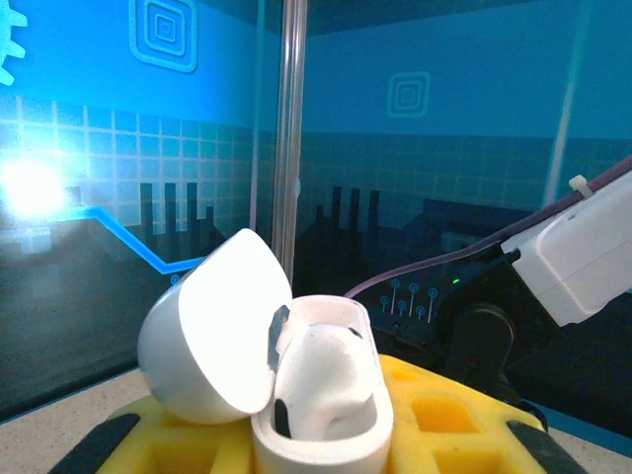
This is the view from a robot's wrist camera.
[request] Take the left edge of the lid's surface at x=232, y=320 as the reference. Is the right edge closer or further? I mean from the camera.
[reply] further
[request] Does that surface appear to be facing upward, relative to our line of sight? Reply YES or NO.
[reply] YES
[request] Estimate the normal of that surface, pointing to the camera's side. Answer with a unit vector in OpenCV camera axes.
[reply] (0.83, -0.47, -0.31)
